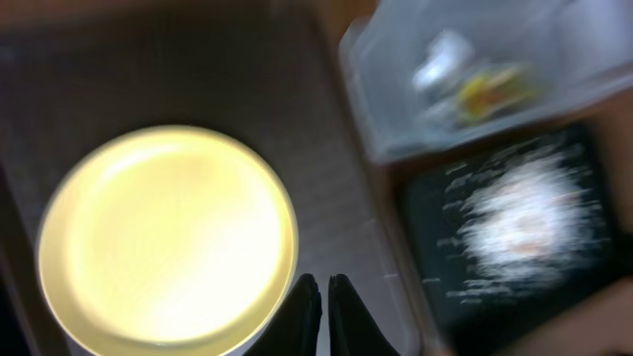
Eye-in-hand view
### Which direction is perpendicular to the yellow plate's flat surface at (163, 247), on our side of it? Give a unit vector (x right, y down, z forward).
x=0.27, y=-0.07, z=-0.96

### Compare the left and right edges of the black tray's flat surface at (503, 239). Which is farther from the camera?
Right

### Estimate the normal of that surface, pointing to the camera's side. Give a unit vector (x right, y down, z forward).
x=0.26, y=-0.08, z=-0.96

